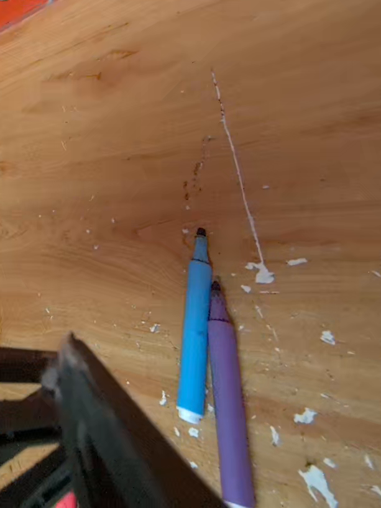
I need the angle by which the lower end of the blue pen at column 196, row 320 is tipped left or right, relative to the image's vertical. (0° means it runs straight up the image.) 4 deg left
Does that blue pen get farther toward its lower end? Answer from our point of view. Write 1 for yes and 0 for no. 0
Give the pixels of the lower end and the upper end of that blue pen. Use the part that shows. column 189, row 422 and column 202, row 228
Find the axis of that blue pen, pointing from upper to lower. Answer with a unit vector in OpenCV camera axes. [-0.14, 0.96, -0.25]
